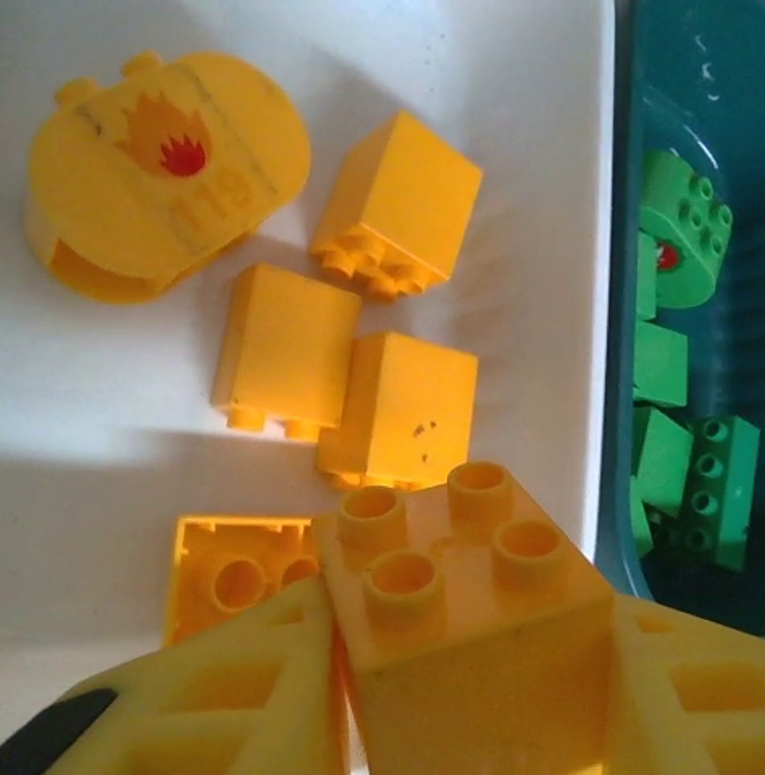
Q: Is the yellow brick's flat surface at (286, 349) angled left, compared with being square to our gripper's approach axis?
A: No
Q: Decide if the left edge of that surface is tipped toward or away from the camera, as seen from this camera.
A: Toward the camera
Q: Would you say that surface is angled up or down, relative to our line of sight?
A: Up
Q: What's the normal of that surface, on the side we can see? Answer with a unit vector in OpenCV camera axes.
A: x=0.43, y=-0.10, z=-0.90
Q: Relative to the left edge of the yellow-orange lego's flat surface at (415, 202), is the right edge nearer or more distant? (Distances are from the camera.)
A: More distant
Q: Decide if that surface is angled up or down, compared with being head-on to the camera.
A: Up
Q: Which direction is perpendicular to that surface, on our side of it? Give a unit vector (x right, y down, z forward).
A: x=0.49, y=-0.07, z=-0.87
